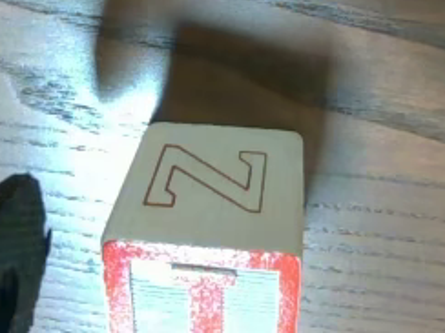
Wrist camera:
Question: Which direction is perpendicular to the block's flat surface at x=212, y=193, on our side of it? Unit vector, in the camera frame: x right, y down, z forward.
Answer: (0.02, -0.76, -0.65)

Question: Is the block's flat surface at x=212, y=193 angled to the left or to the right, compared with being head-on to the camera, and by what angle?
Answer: To the right by 1°.

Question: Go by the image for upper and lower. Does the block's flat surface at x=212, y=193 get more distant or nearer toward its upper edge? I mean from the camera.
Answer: More distant.

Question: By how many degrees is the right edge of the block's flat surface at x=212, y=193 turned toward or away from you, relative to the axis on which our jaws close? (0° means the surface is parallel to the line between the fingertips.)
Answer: Away from me by 2°.

